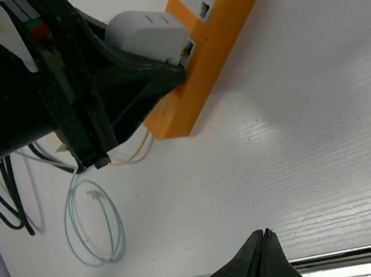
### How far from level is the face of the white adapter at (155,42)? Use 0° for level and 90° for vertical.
88°

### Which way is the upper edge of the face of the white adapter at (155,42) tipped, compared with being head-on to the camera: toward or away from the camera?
toward

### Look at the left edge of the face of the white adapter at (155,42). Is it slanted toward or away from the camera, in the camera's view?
toward

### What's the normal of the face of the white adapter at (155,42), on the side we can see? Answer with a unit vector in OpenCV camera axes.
(0.61, 0.62, -0.49)

